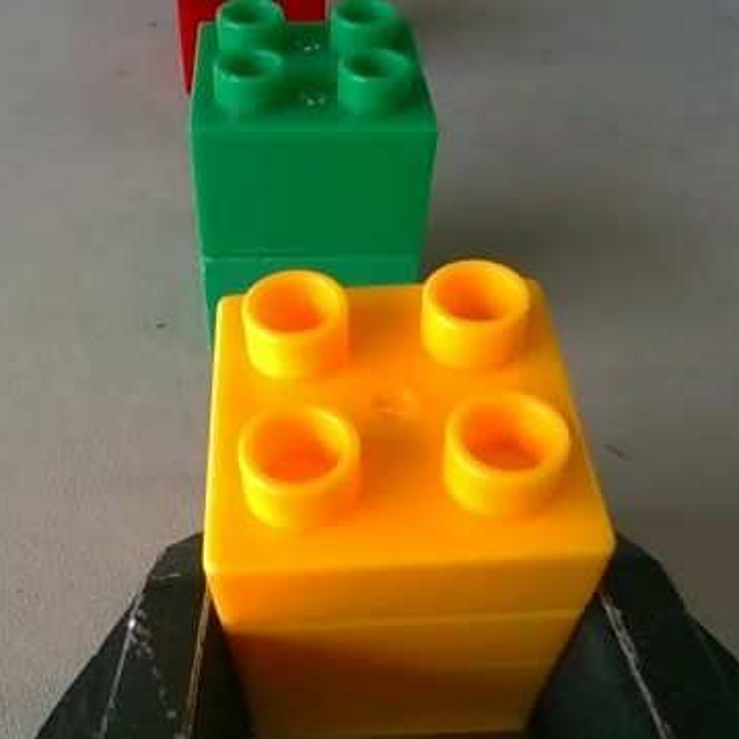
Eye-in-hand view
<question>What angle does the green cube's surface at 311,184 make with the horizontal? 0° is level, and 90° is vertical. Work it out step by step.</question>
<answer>Normal (right, down, forward): x=-0.02, y=0.73, z=-0.68
Up: x=0.05, y=-0.72, z=-0.69
Result: 86 deg</answer>
